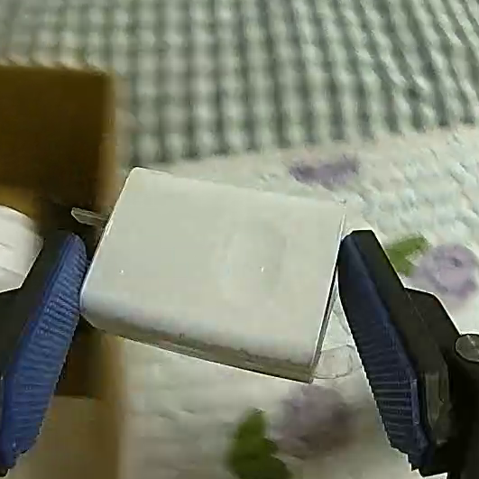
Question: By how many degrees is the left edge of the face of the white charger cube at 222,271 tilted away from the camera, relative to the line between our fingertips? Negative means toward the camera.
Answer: 7

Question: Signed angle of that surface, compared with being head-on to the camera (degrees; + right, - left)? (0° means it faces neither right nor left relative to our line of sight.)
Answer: -6

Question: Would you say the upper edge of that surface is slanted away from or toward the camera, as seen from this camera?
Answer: Away.

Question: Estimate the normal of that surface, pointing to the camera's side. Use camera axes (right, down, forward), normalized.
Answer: (-0.07, -0.41, -0.91)

